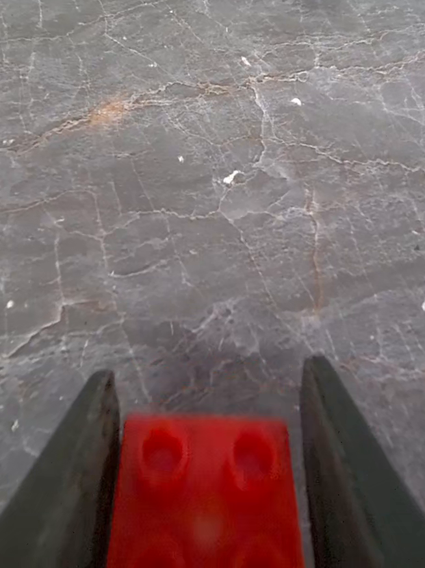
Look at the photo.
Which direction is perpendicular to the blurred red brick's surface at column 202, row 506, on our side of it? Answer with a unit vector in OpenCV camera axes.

(0.05, -0.51, -0.86)

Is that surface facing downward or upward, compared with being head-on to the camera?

Up.

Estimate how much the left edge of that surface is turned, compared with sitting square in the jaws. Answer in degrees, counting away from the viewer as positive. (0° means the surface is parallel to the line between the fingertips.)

-2

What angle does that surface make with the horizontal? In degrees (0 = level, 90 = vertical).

8 degrees.

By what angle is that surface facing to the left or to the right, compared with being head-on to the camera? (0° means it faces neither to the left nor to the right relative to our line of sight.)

2 degrees right.

